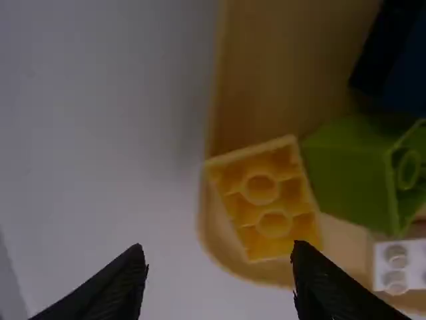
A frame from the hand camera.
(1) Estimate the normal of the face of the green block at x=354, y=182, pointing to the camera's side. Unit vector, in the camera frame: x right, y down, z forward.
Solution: [-0.71, 0.46, -0.54]
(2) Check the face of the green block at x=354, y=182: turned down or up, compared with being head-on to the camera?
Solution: Down
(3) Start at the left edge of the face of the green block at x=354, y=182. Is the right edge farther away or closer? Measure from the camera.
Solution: Closer
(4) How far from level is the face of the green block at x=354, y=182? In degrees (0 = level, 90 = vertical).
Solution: 38 degrees
